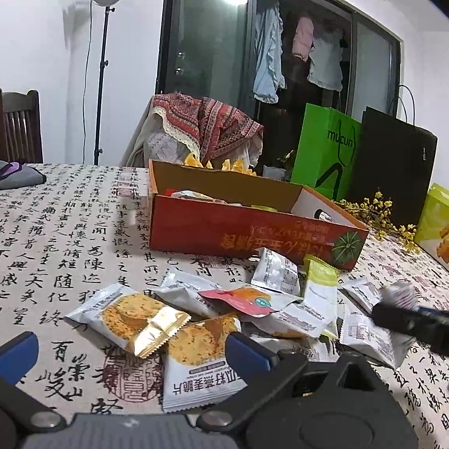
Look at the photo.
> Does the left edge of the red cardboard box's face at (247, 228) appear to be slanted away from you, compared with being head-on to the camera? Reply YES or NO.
NO
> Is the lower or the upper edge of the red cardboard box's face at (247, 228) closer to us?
The upper edge.
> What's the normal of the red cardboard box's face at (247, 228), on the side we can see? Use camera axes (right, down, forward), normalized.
x=0.23, y=0.44, z=-0.87
